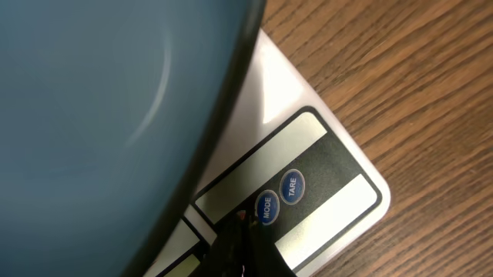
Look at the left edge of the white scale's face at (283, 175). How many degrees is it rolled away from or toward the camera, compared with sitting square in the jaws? Toward by 1°.
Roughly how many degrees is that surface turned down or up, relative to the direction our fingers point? Up by 23°.
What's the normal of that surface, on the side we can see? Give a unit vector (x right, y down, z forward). [0.00, 0.04, -1.00]
